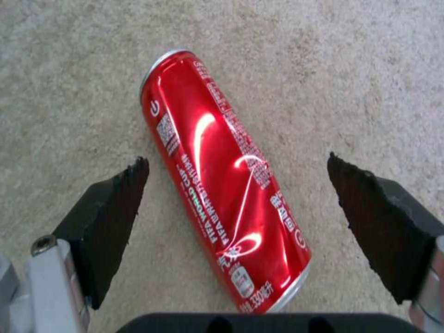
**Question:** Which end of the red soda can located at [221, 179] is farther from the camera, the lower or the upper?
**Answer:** The upper end

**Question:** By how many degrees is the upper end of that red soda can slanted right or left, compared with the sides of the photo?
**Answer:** Left by 28 degrees

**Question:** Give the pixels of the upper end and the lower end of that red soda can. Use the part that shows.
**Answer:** [157, 60] and [287, 302]

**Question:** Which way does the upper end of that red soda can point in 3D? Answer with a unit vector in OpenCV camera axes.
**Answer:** x=-0.57, y=-0.80, z=0.19

